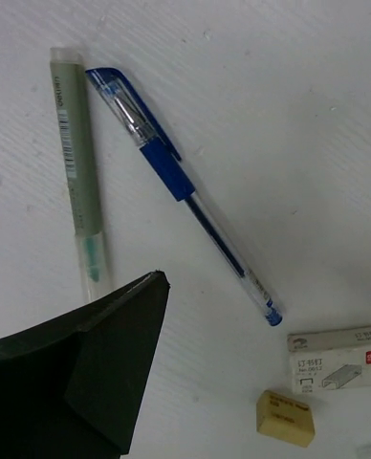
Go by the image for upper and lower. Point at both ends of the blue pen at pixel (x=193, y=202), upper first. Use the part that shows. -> (x=98, y=64) and (x=278, y=323)
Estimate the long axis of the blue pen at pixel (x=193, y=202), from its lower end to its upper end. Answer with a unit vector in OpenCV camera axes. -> x=-0.56, y=-0.78, z=-0.27
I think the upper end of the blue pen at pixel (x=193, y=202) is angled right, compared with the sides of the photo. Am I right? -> no
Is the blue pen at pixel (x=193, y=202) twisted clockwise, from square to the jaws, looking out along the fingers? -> no
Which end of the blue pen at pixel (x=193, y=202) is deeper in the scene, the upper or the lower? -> lower
